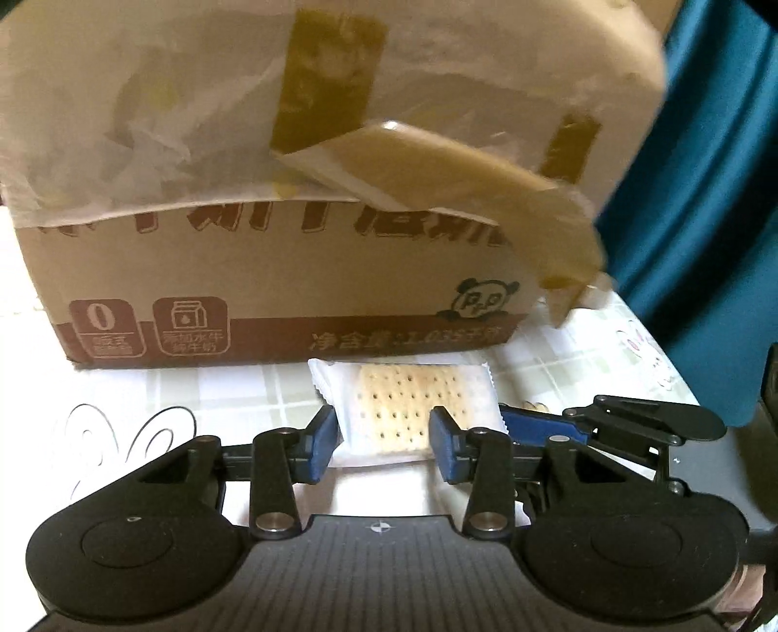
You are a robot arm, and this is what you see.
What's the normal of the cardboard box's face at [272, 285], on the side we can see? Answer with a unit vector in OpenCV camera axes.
(0.30, 0.74, -0.60)
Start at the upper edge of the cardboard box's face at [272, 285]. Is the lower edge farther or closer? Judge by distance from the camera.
farther
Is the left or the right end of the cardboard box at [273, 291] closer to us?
left
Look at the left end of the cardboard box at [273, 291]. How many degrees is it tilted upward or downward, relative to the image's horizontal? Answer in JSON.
{"direction": "down", "degrees": 2}
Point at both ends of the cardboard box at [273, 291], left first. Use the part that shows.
[14, 306] and [542, 292]
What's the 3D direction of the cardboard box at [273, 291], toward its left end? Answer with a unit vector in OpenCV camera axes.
(-0.91, 0.03, -0.41)
